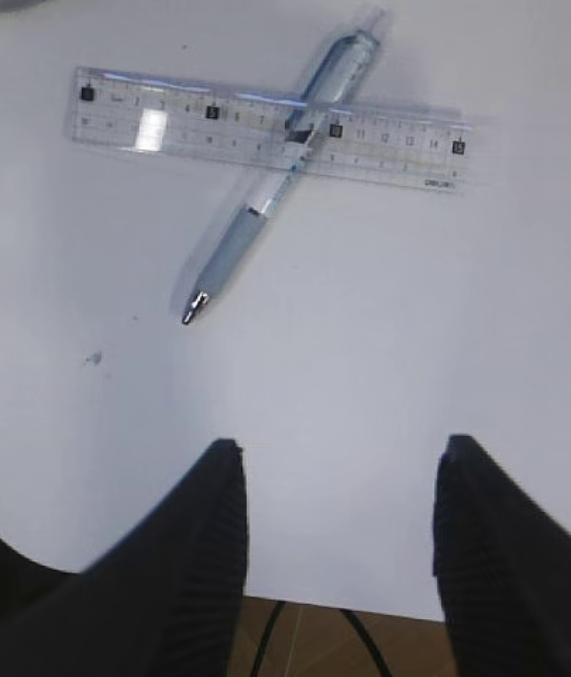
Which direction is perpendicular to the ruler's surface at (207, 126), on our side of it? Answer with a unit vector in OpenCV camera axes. (-0.05, 0.20, -0.98)
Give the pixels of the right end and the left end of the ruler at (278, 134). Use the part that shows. (471, 160) and (69, 104)
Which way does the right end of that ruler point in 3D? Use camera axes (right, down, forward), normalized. (0.99, 0.12, -0.02)
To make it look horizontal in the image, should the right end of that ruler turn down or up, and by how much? Turn it 8 degrees up.
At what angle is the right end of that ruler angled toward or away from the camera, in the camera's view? 4 degrees toward the camera.
